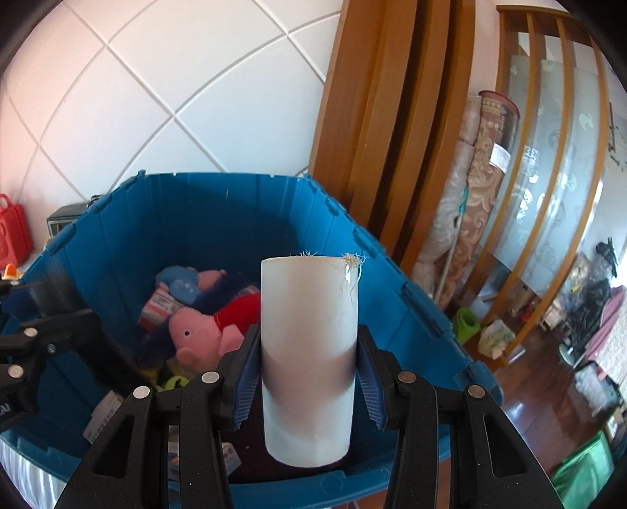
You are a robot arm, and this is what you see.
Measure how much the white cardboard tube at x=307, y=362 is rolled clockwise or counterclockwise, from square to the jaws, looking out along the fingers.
1° CW.
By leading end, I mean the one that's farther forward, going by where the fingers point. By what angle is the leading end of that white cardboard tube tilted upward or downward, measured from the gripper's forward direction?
70° up.
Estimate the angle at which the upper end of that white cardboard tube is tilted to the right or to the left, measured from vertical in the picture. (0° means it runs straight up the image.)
2° right.
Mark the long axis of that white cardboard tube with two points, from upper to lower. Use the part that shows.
x=310, y=256 and x=304, y=467
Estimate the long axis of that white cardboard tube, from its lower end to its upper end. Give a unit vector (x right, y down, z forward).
[0.02, -0.99, 0.14]
